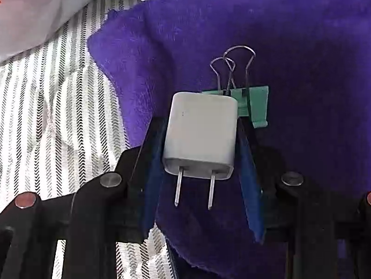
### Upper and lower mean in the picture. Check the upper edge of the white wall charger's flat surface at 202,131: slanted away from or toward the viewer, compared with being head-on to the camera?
Away

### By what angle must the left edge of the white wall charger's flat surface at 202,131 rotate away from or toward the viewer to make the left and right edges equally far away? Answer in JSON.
{"turn": "away", "degrees": 3}

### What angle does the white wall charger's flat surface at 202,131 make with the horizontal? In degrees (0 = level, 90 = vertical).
4 deg

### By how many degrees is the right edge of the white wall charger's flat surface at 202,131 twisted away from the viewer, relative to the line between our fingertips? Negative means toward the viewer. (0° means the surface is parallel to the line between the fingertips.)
2

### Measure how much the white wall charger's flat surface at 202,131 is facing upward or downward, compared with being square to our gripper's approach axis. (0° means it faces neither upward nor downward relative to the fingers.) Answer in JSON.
{"direction": "up", "degrees": 45}

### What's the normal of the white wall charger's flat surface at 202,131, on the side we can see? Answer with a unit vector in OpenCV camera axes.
x=0.00, y=-0.21, z=-0.98

